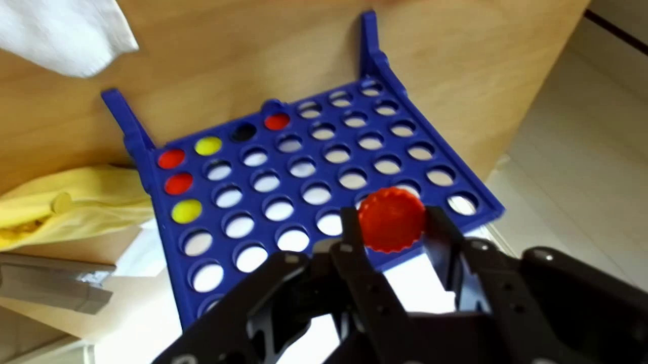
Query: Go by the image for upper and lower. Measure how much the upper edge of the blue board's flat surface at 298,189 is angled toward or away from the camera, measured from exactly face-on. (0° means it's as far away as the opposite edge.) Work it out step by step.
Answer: Normal (right, down, forward): x=-0.07, y=-0.58, z=-0.81
Result: Away by 35°.
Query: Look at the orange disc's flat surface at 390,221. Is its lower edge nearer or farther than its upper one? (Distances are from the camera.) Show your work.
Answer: Normal (right, down, forward): x=-0.02, y=0.27, z=-0.96
Result: Farther.
